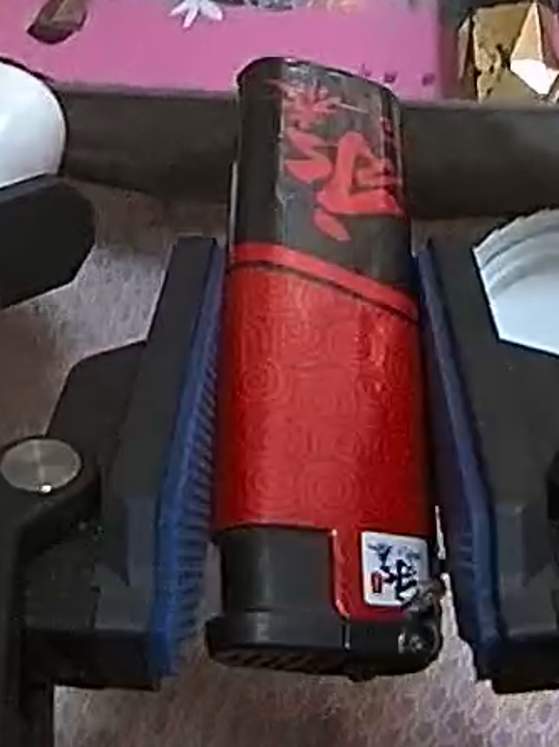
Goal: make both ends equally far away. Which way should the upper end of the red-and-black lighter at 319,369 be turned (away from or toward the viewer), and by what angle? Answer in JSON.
{"turn": "toward", "degrees": 28}
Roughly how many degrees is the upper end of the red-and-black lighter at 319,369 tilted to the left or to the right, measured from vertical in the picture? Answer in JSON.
{"direction": "left", "degrees": 2}
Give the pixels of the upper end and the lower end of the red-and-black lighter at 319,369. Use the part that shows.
307,57 and 332,677
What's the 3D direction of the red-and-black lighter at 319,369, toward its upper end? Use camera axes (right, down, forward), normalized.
(-0.01, -0.90, 0.43)
